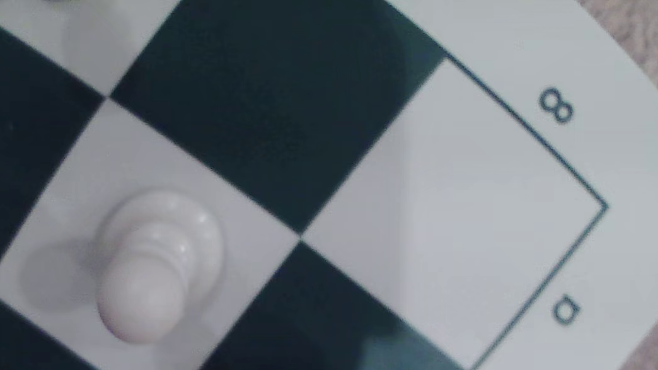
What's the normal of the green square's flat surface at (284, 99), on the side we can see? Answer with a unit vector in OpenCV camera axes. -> x=0.08, y=0.16, z=-0.98
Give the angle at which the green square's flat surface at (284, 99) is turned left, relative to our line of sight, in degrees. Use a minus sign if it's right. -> -2
